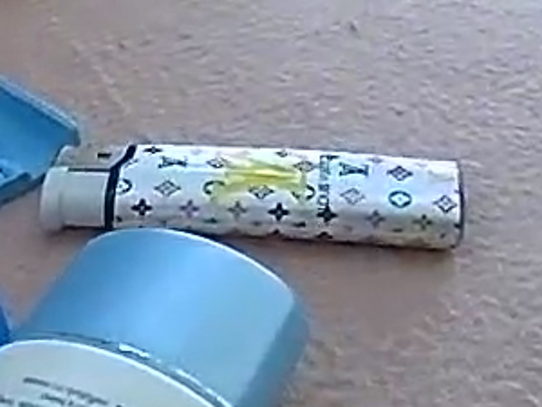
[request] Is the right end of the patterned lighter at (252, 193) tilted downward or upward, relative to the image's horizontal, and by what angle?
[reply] Downward by 3°.
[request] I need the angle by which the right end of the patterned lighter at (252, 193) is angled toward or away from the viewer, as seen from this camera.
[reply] Toward the viewer by 4°.
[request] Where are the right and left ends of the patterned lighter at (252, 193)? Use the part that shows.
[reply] (464, 211) and (38, 190)
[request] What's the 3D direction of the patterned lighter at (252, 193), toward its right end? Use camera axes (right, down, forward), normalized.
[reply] [1.00, 0.06, -0.05]
